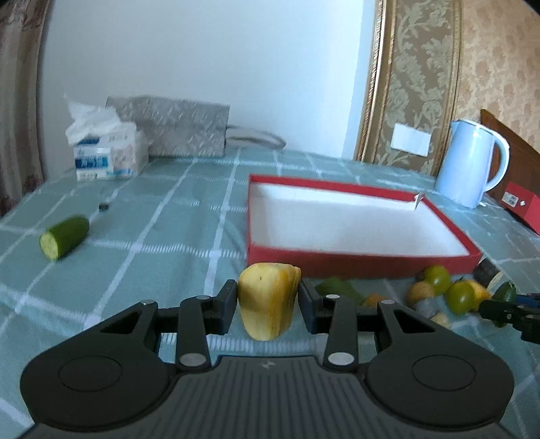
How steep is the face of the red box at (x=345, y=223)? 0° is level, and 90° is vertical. 2 degrees
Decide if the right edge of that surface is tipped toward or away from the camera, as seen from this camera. away from the camera
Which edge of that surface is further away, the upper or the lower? the upper edge
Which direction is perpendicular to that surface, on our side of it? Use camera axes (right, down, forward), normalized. [0.12, -0.85, -0.51]
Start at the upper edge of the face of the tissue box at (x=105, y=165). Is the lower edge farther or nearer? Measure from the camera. farther
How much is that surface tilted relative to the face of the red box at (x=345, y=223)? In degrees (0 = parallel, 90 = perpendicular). 87 degrees
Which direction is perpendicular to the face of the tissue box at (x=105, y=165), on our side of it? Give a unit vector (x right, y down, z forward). [0.20, 0.47, -0.86]
